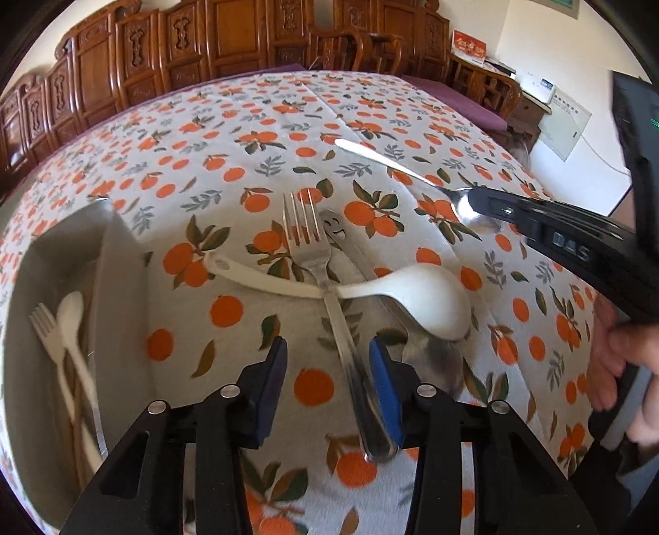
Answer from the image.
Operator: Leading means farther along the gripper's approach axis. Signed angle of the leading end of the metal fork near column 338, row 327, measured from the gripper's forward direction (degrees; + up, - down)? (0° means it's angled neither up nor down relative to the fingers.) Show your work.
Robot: Ends: upper column 290, row 192; lower column 386, row 460
Axis, lower to upper (right, down, forward): [-0.31, -0.81, 0.50]
Fingers: [-0.01, -0.22, 0.98]
Result: 45
